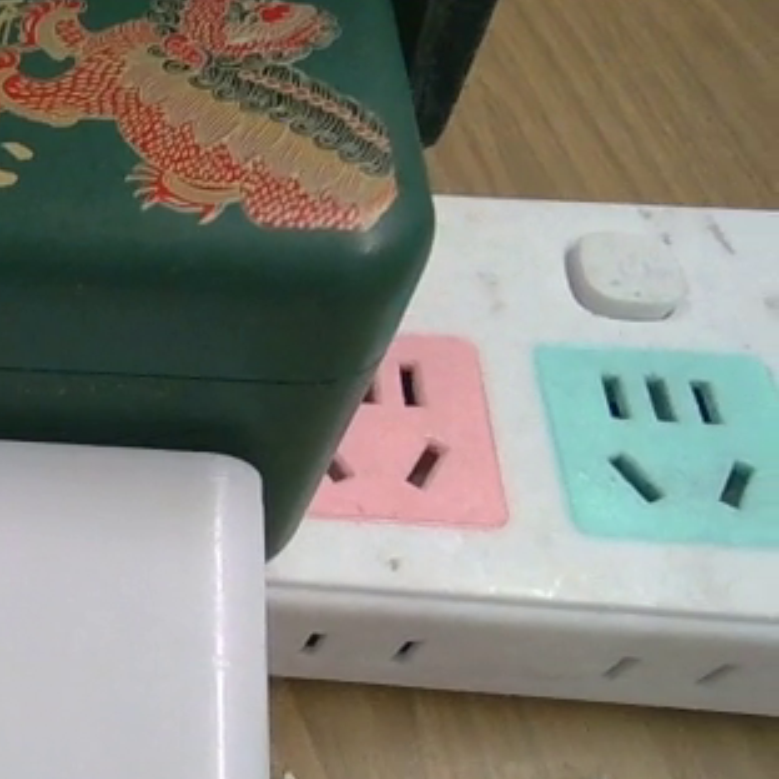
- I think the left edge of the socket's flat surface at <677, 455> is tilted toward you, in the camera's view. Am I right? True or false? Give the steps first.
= Normal (right, down, forward): [0.29, -0.56, -0.78]
Result: true
